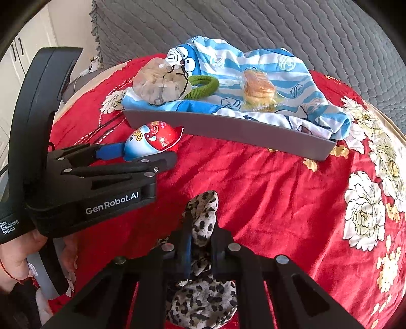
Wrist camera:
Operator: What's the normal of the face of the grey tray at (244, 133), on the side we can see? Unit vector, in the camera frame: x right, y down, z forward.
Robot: [-0.30, 0.78, -0.54]
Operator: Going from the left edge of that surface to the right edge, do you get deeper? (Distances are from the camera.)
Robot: No.
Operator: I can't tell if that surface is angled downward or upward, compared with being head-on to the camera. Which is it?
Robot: Down.
